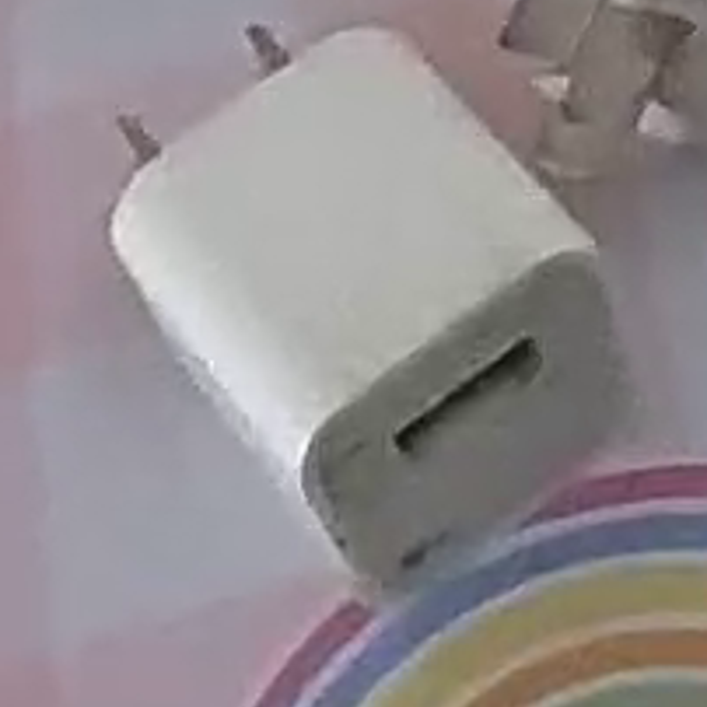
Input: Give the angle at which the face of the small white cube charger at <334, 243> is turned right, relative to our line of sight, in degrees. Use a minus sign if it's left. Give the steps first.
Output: Normal (right, down, forward): x=-0.24, y=-0.49, z=-0.83
Result: -17
